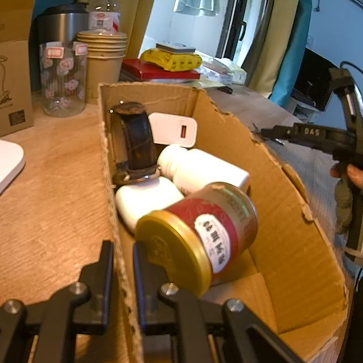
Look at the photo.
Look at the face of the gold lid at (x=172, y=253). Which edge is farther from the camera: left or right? the left edge
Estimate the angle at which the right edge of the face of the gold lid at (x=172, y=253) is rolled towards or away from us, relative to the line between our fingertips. towards us by 52 deg
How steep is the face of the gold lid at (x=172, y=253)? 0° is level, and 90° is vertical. 81 deg
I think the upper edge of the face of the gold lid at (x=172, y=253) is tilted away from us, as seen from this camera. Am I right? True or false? false
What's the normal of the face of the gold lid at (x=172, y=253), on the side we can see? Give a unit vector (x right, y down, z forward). x=-0.60, y=0.24, z=-0.77
